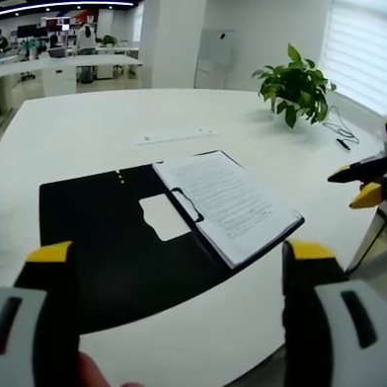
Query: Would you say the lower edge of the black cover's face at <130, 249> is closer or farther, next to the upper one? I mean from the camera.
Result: closer
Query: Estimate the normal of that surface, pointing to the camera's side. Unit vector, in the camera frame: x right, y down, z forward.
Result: x=0.16, y=-0.74, z=-0.66
